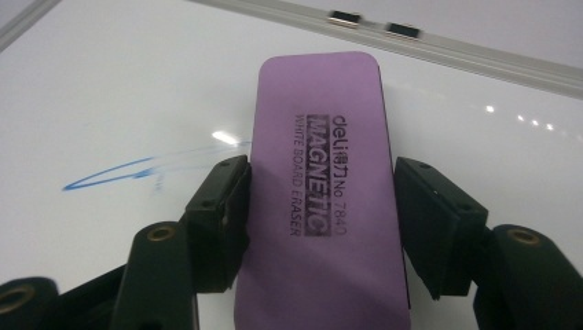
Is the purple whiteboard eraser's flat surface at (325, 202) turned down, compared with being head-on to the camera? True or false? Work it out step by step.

Normal (right, down, forward): x=-0.12, y=-0.40, z=-0.91
Result: false

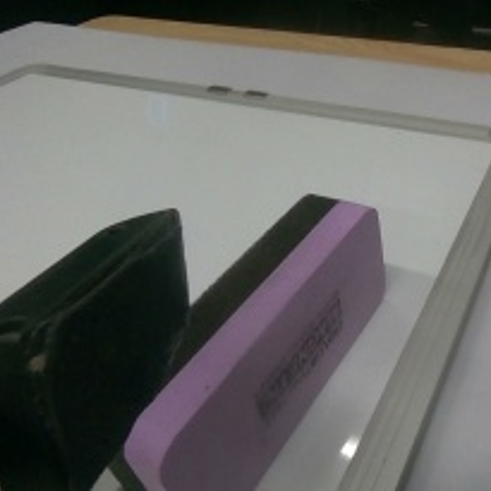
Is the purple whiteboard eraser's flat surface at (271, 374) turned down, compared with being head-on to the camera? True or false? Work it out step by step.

Normal (right, down, forward): x=0.73, y=0.23, z=-0.64
Result: true

